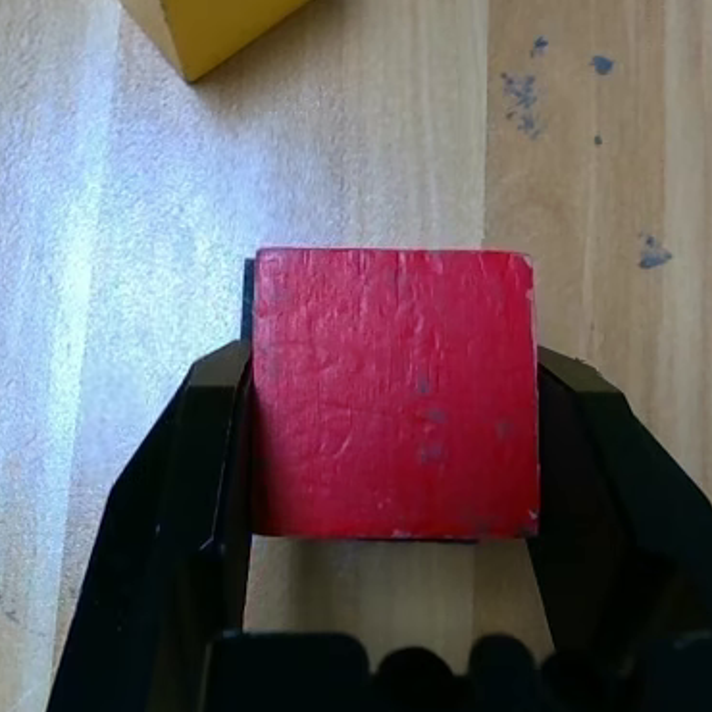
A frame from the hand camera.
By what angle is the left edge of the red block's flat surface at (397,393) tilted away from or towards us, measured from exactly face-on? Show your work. Normal (right, down, forward): x=0.04, y=-0.13, z=-0.99
Result: towards by 5 degrees
